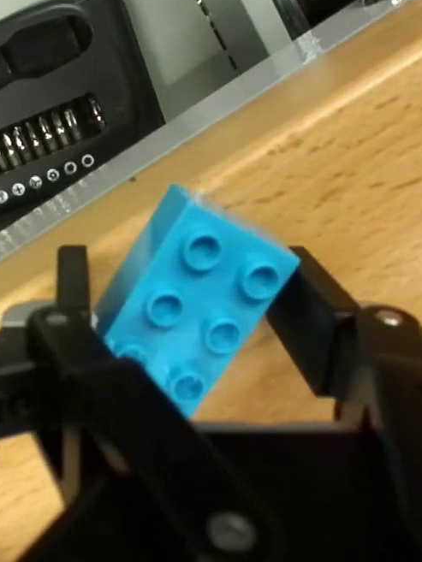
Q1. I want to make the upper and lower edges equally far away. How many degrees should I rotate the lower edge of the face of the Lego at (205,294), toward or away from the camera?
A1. Turn it toward the camera by 23 degrees.

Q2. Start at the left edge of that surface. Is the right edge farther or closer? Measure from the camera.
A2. Farther.

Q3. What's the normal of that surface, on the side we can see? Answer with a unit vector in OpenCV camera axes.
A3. [0.26, 0.35, -0.90]

